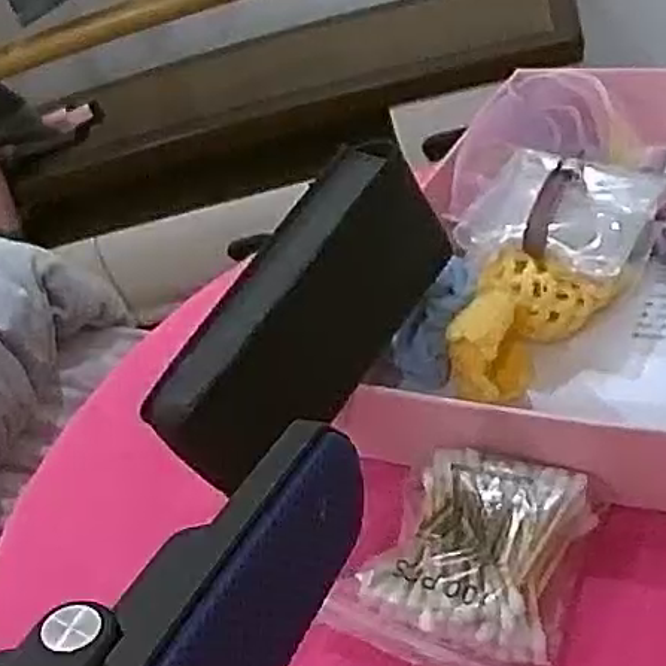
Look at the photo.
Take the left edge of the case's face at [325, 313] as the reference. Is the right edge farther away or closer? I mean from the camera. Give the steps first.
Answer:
Normal (right, down, forward): [0.62, 0.09, -0.78]
Result: farther away
